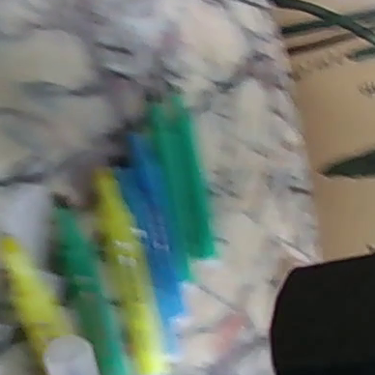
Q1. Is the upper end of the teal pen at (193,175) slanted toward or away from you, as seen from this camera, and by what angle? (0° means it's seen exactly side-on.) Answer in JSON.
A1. {"direction": "toward", "degrees": 3}

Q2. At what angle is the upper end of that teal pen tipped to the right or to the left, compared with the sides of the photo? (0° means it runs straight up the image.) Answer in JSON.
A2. {"direction": "left", "degrees": 10}

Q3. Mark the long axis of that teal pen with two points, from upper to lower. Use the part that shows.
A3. (177,92) and (207,259)

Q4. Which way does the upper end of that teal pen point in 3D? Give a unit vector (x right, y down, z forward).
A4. x=-0.18, y=-0.98, z=-0.06

